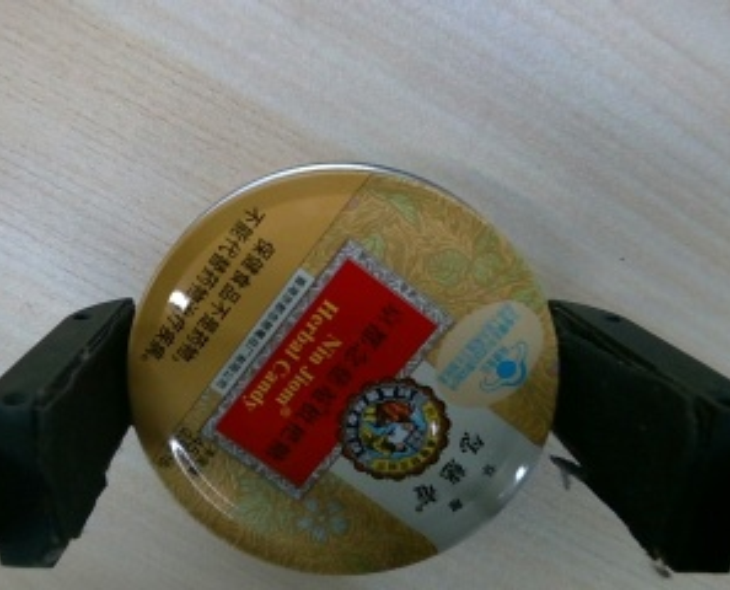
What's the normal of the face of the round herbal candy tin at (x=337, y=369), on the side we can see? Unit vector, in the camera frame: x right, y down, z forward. (0.10, 0.20, -0.97)
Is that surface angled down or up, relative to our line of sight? Down.
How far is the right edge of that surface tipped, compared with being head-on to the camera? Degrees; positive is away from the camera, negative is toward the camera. 3
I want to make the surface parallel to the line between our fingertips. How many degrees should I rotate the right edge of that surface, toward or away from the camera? Turn it 3 degrees away from the camera.
